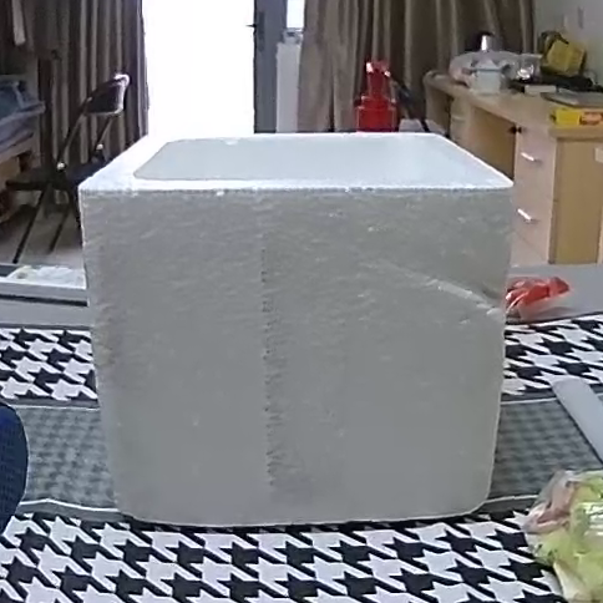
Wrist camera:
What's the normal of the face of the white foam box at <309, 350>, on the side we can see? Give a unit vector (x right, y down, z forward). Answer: x=0.04, y=0.34, z=-0.94
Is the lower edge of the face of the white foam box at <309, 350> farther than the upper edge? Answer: Yes.
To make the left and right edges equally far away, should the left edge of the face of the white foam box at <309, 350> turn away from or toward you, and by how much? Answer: Turn it 3° away from me.
